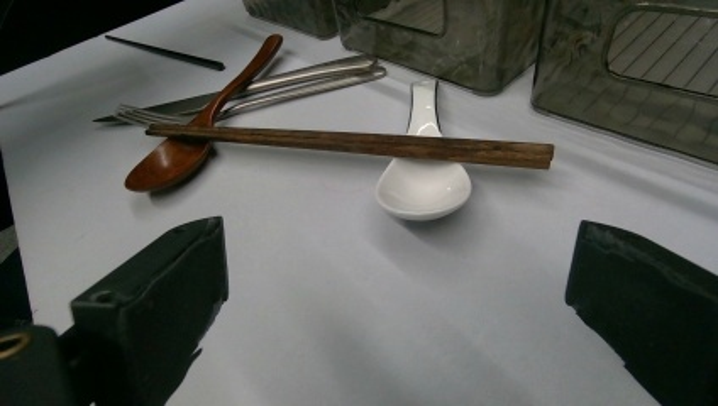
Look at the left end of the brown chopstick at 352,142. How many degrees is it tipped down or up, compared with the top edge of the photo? 4° up
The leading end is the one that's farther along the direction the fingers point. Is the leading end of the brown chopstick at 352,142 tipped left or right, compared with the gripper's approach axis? left
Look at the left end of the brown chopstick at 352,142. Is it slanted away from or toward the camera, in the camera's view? away
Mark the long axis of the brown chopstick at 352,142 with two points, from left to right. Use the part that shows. 146,128 and 552,157
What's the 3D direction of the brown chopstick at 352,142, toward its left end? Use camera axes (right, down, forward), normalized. [-0.91, -0.13, 0.39]
